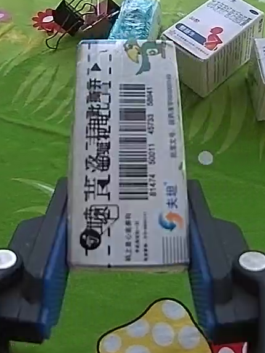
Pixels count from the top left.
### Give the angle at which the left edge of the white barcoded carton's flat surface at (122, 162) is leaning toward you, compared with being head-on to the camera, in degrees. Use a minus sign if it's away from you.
-4

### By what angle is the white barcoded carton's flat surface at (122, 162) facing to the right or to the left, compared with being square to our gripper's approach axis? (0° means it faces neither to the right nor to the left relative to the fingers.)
4 deg to the left.

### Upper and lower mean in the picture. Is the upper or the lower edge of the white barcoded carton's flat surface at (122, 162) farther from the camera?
The upper edge.

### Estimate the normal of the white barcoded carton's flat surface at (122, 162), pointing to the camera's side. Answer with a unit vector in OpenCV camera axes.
(-0.04, -0.24, -0.97)

